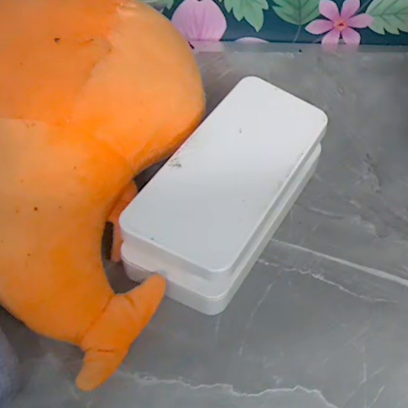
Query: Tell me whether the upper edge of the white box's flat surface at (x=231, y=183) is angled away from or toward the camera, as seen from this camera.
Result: Away.
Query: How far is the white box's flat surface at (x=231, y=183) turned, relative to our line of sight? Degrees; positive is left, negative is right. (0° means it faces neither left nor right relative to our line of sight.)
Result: -4
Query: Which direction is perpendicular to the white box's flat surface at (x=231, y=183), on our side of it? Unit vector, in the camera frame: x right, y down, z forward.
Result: [0.02, -0.52, -0.86]
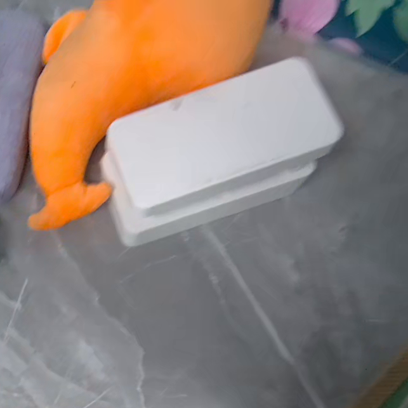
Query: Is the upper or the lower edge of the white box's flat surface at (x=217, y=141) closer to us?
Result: Lower.
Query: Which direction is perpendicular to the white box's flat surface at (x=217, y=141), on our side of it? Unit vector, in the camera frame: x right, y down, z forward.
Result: [0.28, -0.50, -0.82]
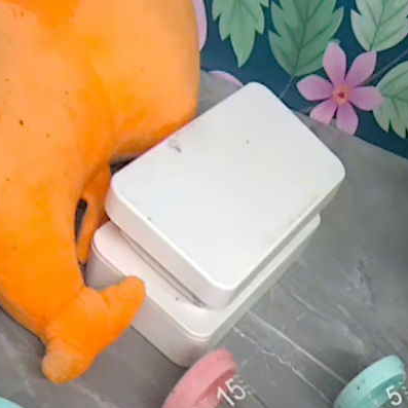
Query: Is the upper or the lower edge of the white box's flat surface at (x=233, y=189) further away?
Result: Upper.
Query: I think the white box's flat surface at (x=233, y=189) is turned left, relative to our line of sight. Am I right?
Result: No.
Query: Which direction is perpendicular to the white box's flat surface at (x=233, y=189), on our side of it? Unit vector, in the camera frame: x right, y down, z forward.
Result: [0.38, -0.69, -0.62]
